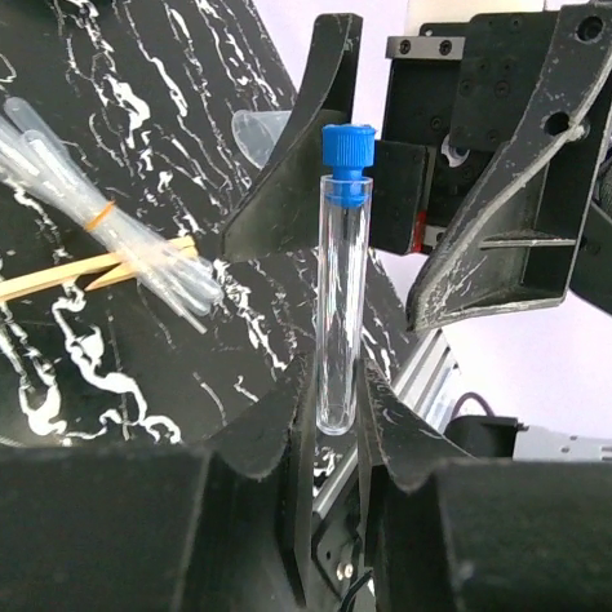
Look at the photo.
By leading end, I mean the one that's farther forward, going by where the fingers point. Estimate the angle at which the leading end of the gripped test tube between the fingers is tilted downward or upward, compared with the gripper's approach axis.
62 degrees upward
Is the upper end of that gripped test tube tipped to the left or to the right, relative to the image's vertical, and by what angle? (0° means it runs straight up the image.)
2 degrees to the right
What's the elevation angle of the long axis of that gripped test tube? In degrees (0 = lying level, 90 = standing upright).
30 degrees
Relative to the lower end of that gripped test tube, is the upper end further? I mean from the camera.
nope
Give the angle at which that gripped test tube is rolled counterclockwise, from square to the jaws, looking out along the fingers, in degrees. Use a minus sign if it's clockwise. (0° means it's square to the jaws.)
-2
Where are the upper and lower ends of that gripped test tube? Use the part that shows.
<347, 125> and <335, 434>
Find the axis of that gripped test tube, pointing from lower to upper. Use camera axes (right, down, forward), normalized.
(0.01, -0.93, -0.38)
